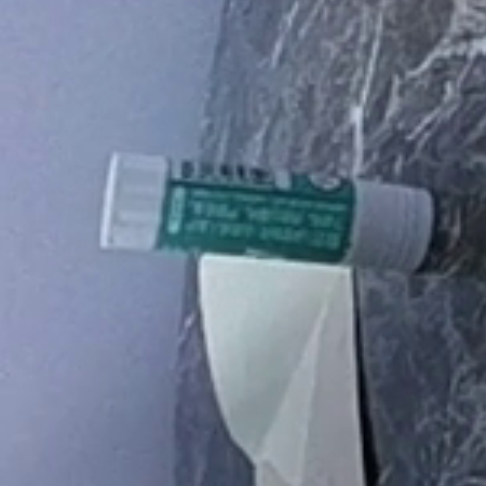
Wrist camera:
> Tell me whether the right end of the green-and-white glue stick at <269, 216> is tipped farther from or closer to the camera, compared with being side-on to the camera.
Farther from the camera.
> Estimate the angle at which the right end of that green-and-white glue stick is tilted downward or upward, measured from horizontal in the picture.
6° downward.
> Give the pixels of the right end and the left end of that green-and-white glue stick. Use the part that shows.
<432, 234> and <105, 201>
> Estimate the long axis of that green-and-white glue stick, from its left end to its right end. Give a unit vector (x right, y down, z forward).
(0.98, 0.11, 0.16)
